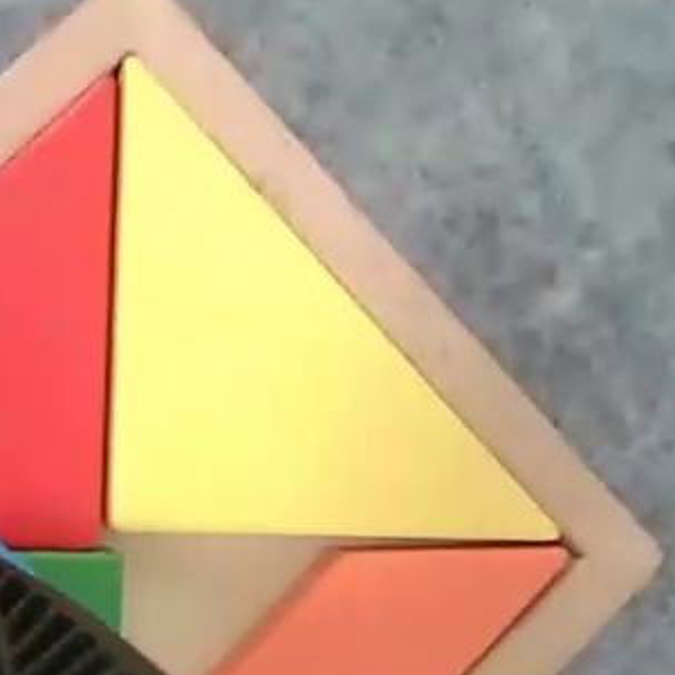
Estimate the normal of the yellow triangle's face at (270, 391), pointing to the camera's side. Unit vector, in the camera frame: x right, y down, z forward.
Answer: [0.40, -0.05, -0.92]
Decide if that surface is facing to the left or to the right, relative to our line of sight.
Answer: to the right
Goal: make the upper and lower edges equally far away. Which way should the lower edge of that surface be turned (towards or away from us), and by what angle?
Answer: 0°
